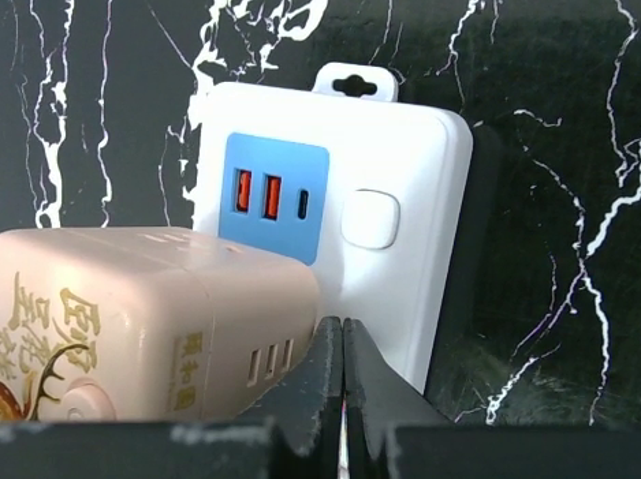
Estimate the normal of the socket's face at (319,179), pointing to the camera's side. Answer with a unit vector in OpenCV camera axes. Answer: (-0.47, 0.13, -0.87)
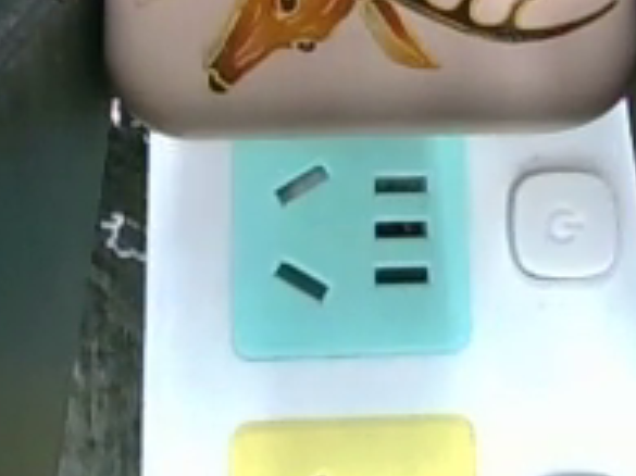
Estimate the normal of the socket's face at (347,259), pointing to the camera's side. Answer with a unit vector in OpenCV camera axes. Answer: (0.11, 0.15, -0.98)
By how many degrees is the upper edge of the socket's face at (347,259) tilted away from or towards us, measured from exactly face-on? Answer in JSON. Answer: {"direction": "towards", "degrees": 9}
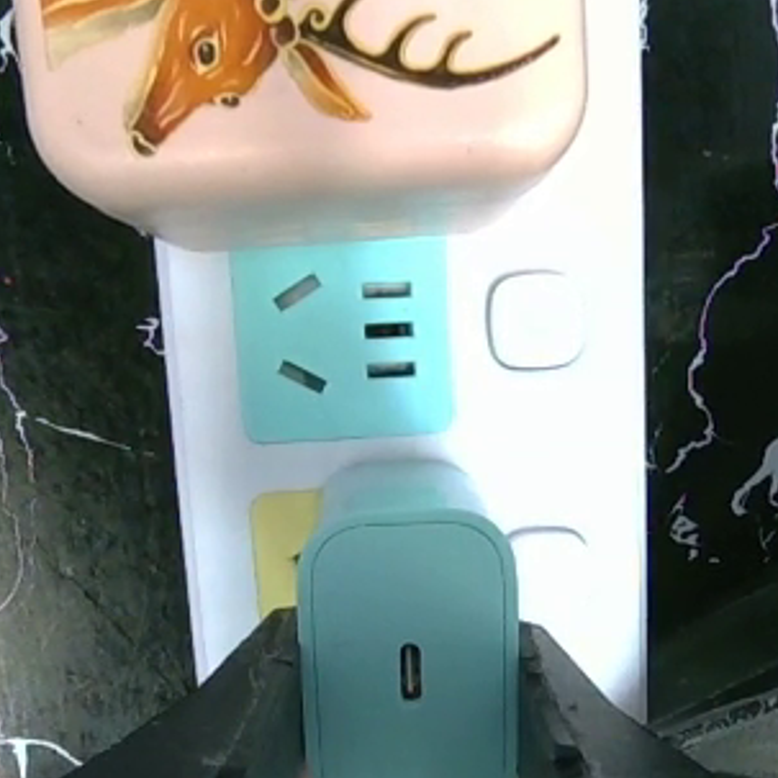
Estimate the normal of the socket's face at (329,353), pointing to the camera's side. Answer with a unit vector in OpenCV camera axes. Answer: (0.02, 0.05, -1.00)
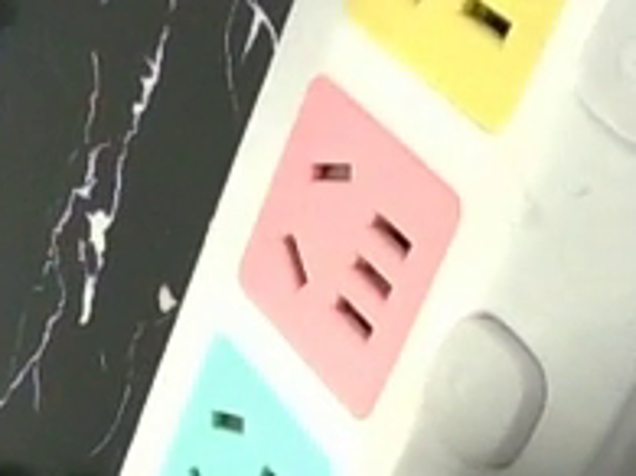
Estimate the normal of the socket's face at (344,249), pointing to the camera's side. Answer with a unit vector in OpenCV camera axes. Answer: (-0.78, -0.01, -0.62)
